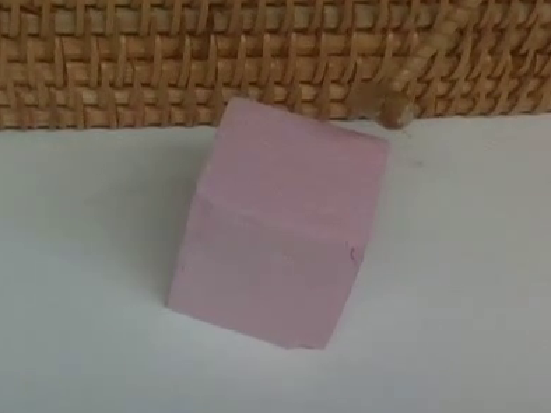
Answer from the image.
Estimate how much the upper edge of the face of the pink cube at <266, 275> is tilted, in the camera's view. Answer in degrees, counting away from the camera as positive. -44
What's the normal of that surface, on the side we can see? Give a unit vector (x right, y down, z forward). x=-0.17, y=0.64, z=-0.75
